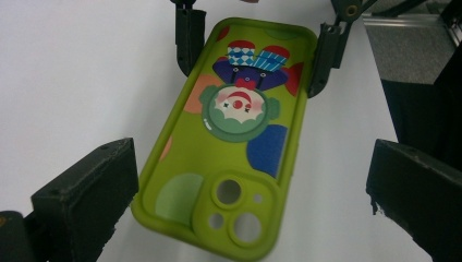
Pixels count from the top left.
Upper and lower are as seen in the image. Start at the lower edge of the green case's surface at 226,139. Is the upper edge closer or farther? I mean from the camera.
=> farther
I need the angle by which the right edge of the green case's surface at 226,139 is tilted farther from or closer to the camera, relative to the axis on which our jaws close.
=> closer by 5°
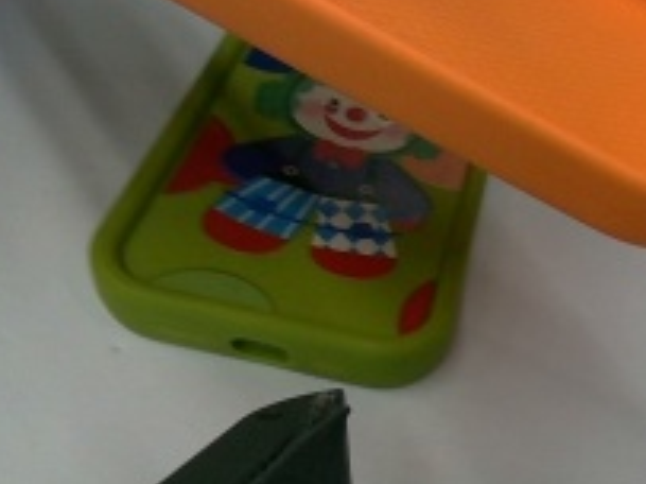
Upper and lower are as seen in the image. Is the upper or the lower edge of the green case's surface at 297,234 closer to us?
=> lower
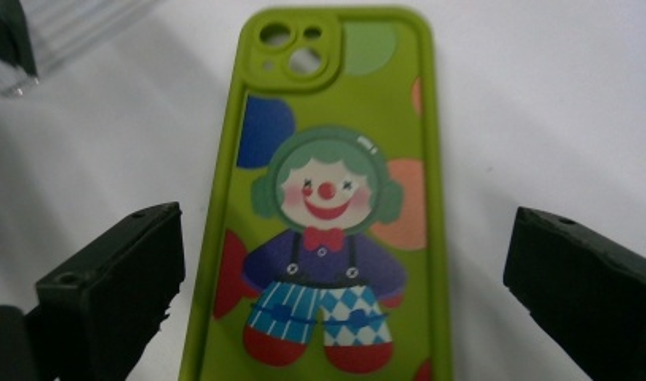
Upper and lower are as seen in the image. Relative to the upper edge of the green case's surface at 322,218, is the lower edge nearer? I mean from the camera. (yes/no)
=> yes
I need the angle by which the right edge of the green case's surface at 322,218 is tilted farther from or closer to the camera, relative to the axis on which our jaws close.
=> closer by 6°
